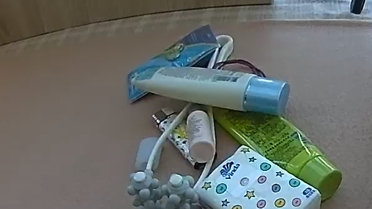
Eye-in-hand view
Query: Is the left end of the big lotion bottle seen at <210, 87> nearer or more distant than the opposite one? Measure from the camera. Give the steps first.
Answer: Ends: left <133, 76>; right <287, 100>
Axis, right to left (right, down, forward): x=-0.88, y=-0.16, z=0.45
Result: More distant
